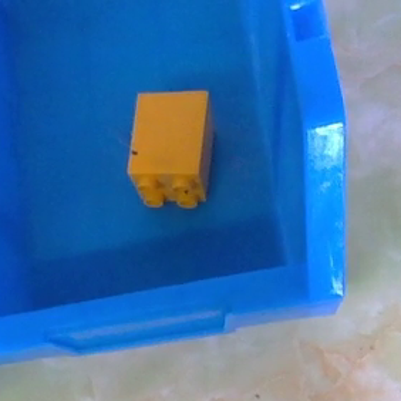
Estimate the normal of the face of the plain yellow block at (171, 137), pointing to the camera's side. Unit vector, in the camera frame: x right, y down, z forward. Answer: [-0.09, -0.38, -0.92]
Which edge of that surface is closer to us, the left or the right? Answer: The right edge.
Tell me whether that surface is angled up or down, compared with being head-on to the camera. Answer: Up.
